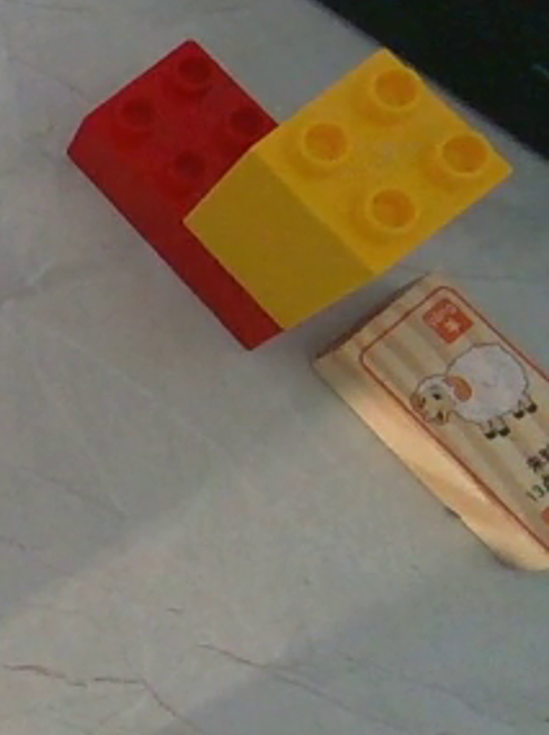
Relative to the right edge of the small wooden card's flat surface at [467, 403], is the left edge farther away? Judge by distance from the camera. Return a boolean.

false

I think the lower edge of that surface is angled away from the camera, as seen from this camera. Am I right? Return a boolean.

false

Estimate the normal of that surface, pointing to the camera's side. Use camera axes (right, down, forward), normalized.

[0.34, -0.21, -0.92]

